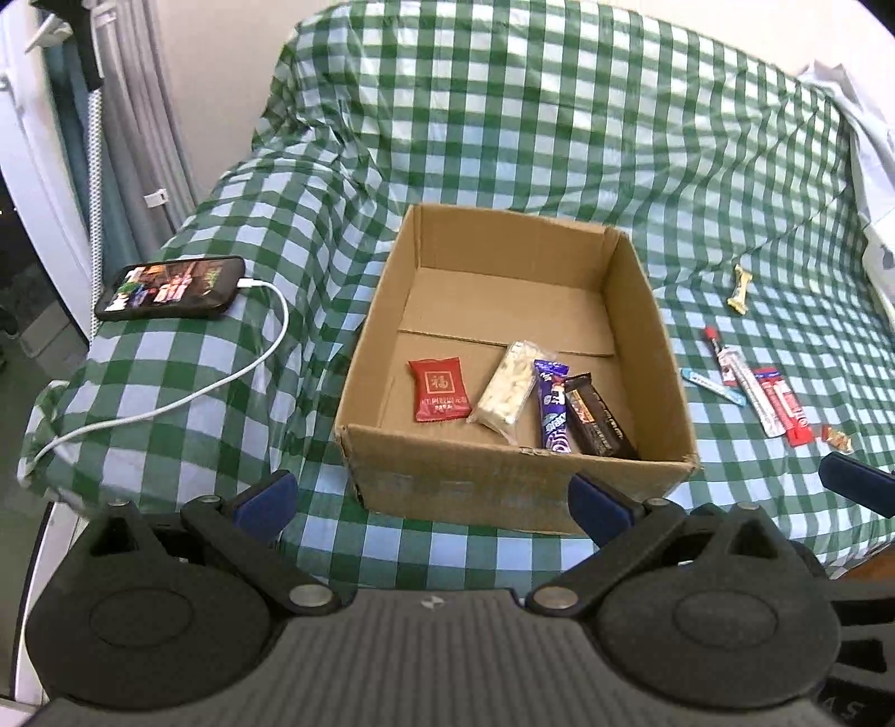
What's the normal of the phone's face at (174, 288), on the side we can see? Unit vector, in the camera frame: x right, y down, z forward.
(0.12, -0.65, -0.75)

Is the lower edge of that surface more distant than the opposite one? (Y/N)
N

